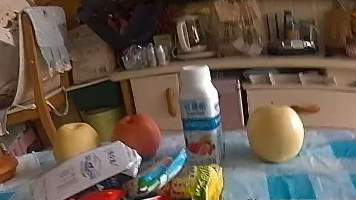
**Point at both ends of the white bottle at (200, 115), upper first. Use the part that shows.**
(193, 65) and (207, 165)

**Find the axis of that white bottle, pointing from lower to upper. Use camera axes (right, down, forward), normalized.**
x=-0.15, y=-0.98, z=-0.13

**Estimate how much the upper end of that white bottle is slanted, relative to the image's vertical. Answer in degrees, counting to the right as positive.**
-8

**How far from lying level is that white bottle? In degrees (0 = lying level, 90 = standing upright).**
84°

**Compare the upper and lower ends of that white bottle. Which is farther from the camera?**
Lower

